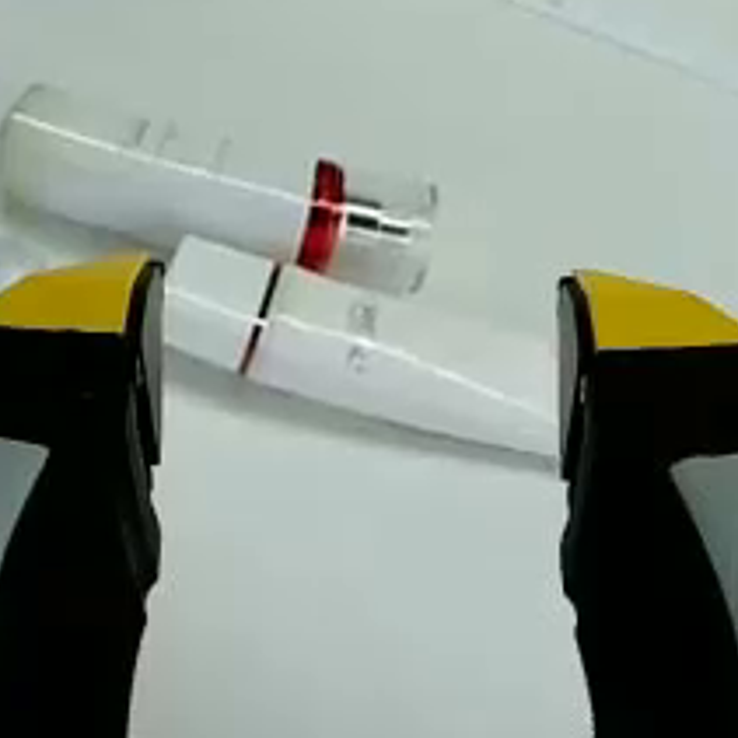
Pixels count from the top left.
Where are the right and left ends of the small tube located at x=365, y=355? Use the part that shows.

x=573, y=409 and x=163, y=280

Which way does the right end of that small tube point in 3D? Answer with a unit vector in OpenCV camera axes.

[0.93, 0.31, 0.19]

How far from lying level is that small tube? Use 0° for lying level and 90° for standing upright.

5 degrees

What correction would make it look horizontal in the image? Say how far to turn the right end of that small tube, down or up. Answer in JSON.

{"turn": "up", "degrees": 18}

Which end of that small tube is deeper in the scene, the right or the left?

Right

